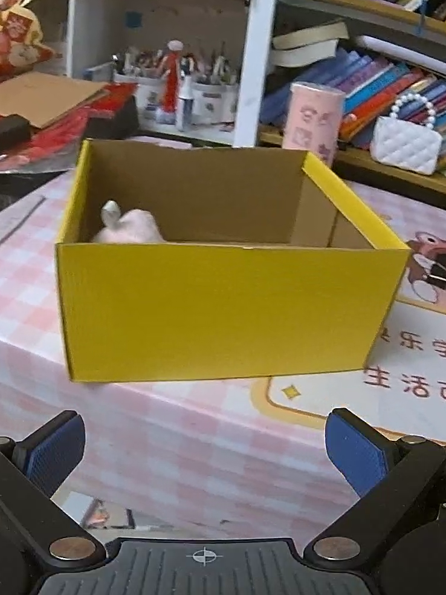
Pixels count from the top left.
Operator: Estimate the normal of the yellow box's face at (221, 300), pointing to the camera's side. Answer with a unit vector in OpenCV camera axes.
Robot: x=0.18, y=0.61, z=-0.77
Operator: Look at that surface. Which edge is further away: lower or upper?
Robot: The lower edge
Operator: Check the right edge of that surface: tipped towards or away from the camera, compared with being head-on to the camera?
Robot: Away from the camera
